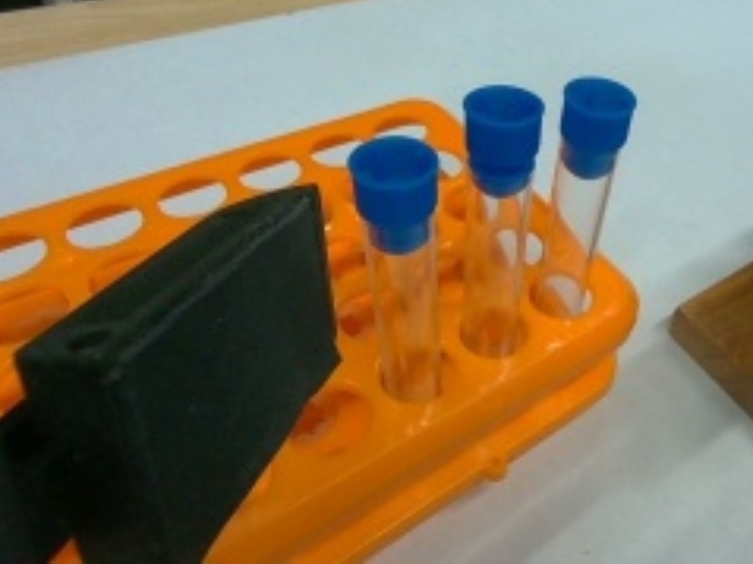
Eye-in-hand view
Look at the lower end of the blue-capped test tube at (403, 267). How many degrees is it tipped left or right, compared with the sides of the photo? 6 deg right
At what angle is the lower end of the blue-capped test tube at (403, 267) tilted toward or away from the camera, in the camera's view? 47 deg away
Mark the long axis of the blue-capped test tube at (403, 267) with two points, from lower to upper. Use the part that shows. (416, 402) and (390, 136)
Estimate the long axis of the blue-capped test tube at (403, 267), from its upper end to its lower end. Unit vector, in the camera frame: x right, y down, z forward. x=0.10, y=0.69, z=0.71
